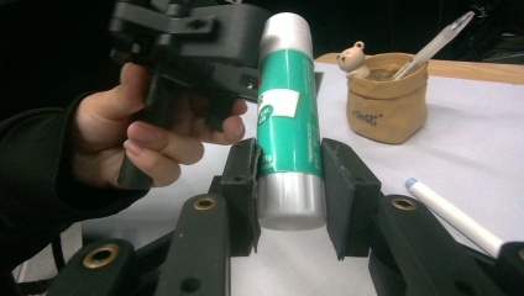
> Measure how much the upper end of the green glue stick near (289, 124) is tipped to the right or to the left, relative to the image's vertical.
1° left
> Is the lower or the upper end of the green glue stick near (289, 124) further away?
upper
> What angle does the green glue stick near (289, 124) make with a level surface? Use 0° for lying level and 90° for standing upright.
26°
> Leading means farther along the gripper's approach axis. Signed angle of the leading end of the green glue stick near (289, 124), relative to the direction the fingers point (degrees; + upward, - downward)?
44
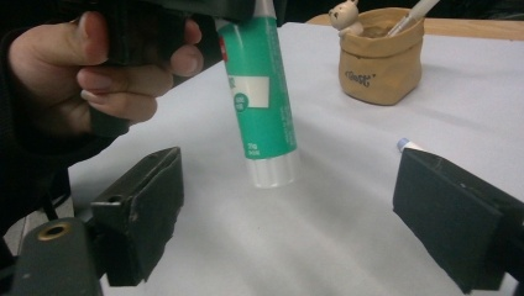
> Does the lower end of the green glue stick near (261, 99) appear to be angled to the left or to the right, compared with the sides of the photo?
right
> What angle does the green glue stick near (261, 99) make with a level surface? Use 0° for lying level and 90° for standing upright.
57°
